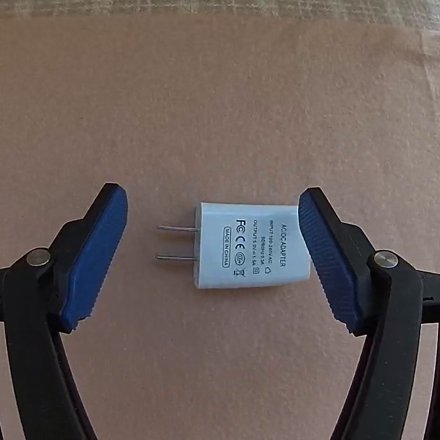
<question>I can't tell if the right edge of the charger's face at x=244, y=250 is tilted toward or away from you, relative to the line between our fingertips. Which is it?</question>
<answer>away</answer>
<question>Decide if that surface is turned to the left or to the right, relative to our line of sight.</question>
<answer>right</answer>
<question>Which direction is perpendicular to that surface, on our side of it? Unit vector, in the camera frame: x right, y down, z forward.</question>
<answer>(0.19, 0.03, -0.98)</answer>
